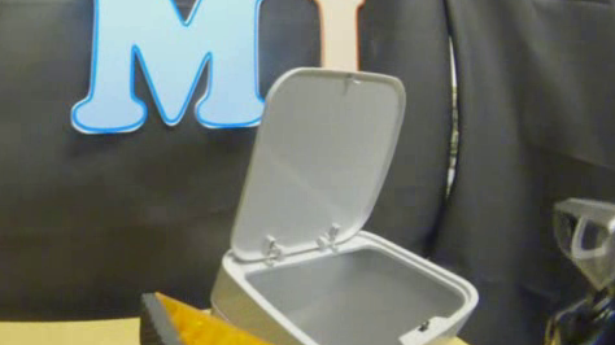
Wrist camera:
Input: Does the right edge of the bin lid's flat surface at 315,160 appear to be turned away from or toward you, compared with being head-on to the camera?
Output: away
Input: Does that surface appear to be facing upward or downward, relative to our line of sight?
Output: down
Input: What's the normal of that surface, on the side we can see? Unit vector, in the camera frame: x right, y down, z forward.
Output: [0.62, 0.40, -0.68]
